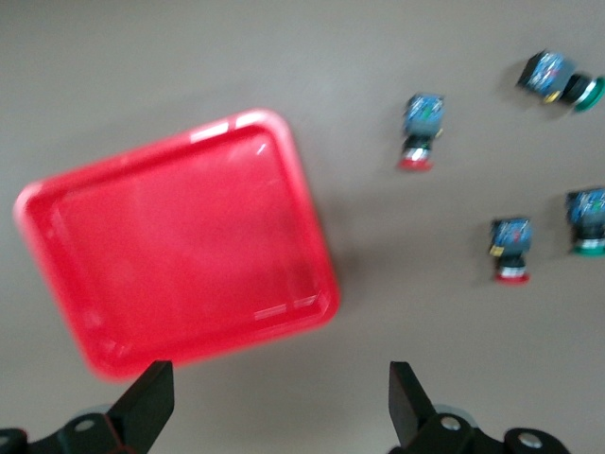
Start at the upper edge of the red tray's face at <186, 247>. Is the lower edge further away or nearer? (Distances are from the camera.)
Further away.
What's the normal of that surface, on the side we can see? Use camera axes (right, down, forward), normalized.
[-0.02, 0.21, -0.98]
